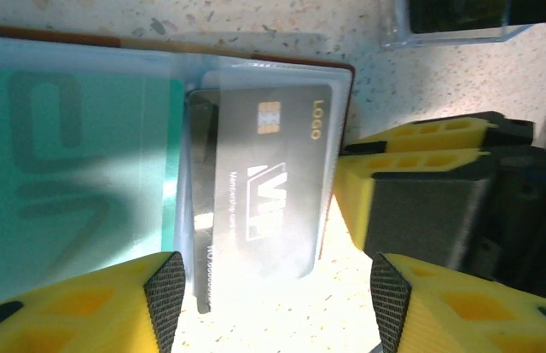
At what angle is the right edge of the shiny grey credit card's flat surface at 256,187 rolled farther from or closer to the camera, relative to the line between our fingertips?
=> Farther by 30 degrees
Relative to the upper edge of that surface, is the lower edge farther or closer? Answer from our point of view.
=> Farther
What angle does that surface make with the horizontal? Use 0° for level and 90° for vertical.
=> 8 degrees
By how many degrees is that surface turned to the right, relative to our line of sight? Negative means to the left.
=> 29
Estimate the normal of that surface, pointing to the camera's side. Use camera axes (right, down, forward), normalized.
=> x=0.49, y=0.38, z=-0.79
